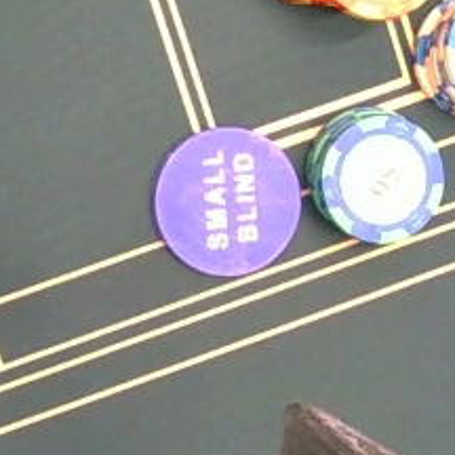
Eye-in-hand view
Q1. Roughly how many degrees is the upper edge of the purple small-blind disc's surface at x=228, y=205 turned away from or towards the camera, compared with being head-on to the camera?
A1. 0 degrees

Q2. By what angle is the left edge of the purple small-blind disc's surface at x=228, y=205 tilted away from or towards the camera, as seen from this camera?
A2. 15 degrees towards

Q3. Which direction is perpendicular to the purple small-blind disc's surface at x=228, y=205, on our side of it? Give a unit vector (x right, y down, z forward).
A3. (0.25, 0.02, -0.97)

